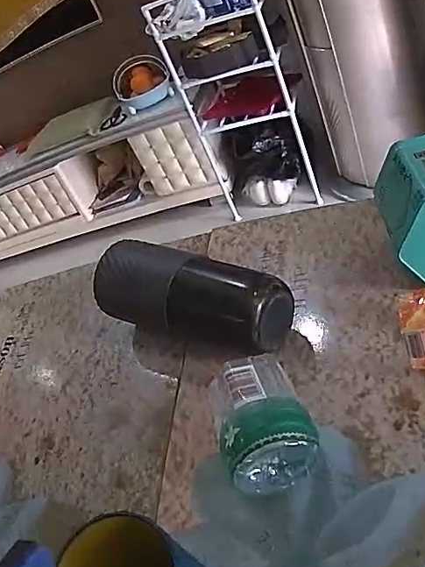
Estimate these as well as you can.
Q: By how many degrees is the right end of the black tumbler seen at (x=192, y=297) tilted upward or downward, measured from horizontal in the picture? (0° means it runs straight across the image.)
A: 15° down
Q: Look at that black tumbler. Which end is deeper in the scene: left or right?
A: Left
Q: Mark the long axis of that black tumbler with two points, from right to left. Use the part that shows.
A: (x=290, y=325) and (x=95, y=271)
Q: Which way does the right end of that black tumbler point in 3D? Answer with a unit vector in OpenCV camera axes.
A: [0.82, 0.21, -0.53]
